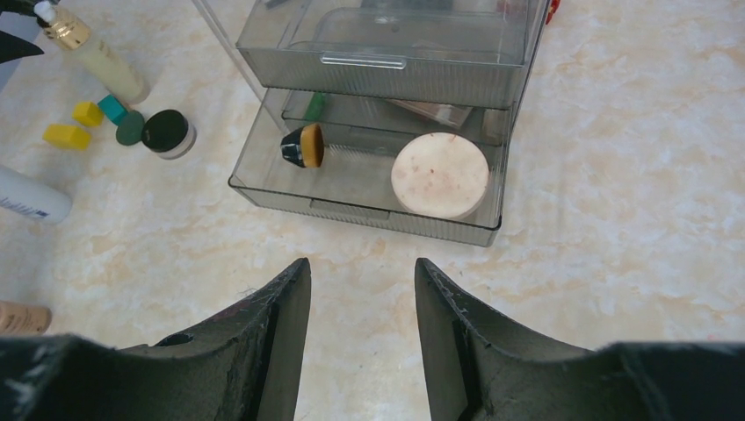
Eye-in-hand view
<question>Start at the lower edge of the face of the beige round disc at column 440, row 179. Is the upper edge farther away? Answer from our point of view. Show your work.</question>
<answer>Normal (right, down, forward): [-0.19, -0.36, -0.91]
Result: yes</answer>
